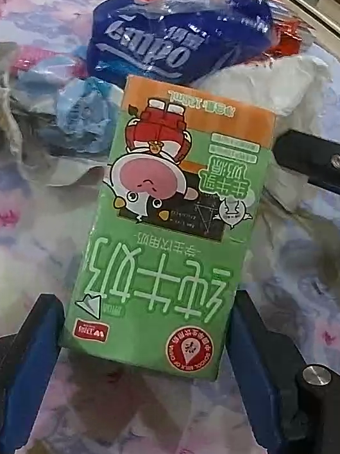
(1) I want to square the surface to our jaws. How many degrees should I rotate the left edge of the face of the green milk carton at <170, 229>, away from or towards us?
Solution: Turn it 4° towards us
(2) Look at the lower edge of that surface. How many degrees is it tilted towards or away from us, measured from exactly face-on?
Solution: 5° towards us
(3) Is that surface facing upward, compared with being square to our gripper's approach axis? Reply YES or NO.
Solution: YES
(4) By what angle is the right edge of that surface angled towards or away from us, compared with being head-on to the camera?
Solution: 2° away from us
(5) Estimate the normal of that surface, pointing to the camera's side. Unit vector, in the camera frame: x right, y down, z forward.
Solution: [0.02, -0.09, -1.00]
